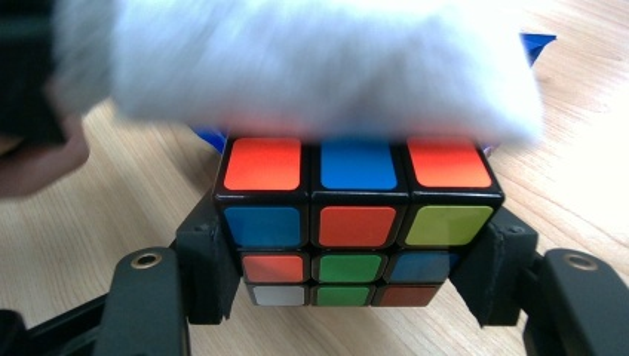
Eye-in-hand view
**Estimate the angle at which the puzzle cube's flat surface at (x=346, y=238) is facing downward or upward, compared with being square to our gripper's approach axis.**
27° down

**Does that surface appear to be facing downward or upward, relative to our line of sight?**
down

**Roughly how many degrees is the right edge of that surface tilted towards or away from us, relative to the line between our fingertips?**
1° away

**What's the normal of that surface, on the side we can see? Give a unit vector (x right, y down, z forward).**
x=0.01, y=0.70, z=-0.72

